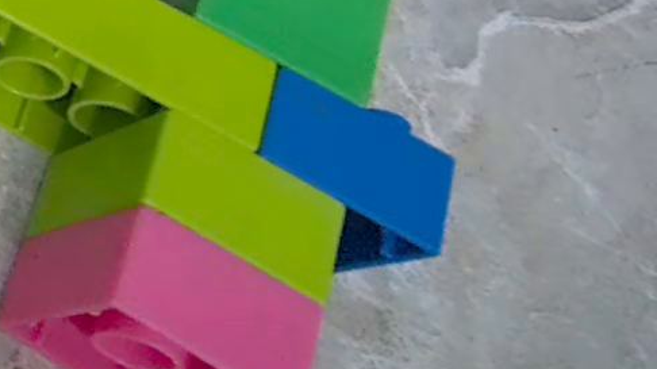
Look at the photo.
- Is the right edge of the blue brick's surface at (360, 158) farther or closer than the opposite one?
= farther
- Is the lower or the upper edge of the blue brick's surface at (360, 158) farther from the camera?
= upper
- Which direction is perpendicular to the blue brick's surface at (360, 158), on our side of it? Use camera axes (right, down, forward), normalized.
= [0.69, -0.29, -0.66]
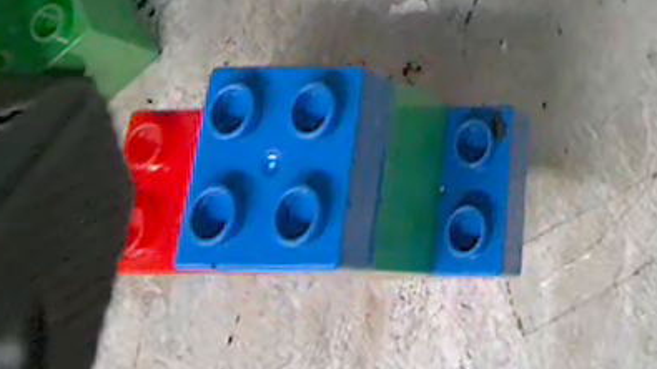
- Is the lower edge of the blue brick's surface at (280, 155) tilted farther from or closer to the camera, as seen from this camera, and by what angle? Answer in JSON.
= {"direction": "closer", "degrees": 3}
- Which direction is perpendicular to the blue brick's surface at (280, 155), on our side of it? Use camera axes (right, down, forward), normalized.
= [-0.19, -0.02, -0.98]
